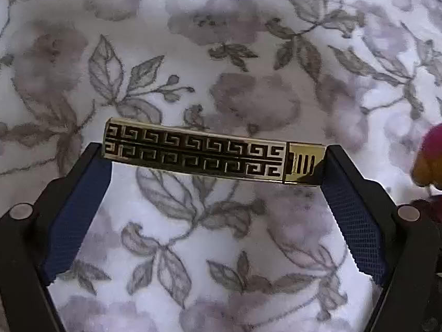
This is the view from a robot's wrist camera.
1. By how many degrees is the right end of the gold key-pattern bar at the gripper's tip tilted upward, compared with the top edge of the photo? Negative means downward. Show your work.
Ends: right column 323, row 166; left column 103, row 138
Result: -7
